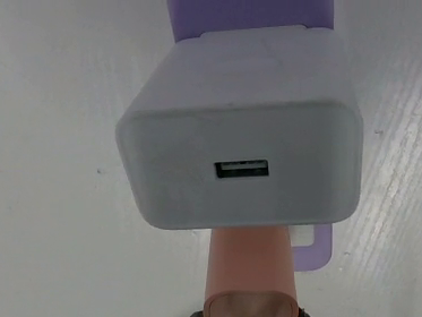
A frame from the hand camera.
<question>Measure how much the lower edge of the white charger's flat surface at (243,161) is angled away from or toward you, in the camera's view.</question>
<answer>away by 26°</answer>
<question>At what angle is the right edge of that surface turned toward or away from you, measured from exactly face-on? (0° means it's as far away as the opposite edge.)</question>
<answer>toward by 6°</answer>
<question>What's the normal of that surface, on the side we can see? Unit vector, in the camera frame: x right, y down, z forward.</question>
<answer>(-0.16, 0.44, -0.88)</answer>
